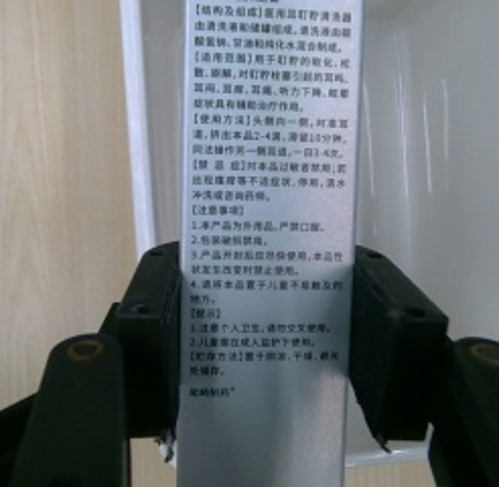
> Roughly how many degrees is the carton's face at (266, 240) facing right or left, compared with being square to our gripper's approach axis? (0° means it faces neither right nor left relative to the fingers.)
right by 3 degrees
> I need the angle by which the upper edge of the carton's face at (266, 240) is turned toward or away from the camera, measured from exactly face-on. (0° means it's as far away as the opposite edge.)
toward by 3 degrees
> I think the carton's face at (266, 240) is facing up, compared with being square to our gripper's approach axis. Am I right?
yes
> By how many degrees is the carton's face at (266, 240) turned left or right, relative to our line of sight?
right by 10 degrees
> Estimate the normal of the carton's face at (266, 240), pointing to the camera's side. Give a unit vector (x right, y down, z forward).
[0.13, 0.06, -0.99]
